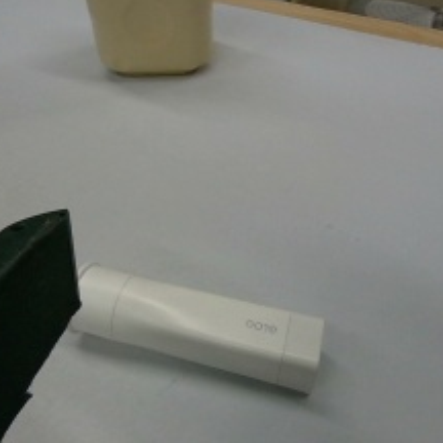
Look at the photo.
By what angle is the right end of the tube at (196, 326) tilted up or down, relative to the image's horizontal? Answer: down by 14 deg
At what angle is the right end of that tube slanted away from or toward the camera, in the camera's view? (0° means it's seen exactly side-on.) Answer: toward by 11 deg
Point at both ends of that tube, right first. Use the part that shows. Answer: (320, 358) and (71, 294)
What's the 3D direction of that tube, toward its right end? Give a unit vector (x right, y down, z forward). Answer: x=0.96, y=0.21, z=-0.18
